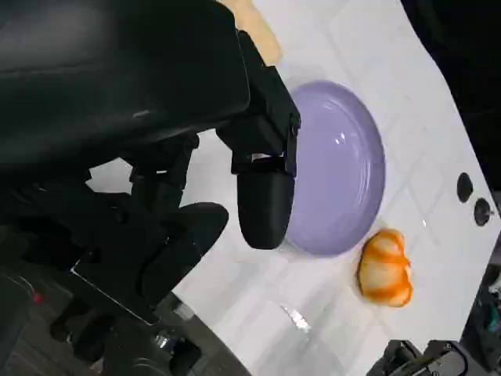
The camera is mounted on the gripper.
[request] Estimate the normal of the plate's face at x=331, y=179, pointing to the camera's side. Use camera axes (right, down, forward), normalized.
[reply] [0.50, 0.01, -0.86]
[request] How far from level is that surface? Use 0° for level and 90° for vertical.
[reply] 2°
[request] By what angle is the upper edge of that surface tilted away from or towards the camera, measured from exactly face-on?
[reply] 1° away
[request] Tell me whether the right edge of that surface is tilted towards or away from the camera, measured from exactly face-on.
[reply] away
